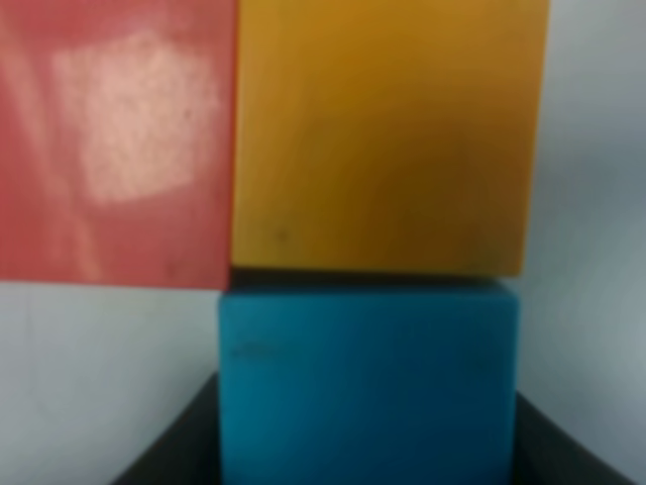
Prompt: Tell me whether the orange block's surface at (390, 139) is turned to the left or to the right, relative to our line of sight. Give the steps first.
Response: Normal (right, down, forward): [0.10, 0.11, -0.99]
Result: to the right

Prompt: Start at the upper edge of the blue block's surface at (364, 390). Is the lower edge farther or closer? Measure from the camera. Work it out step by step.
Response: Normal (right, down, forward): [0.05, 0.19, -0.98]
Result: farther

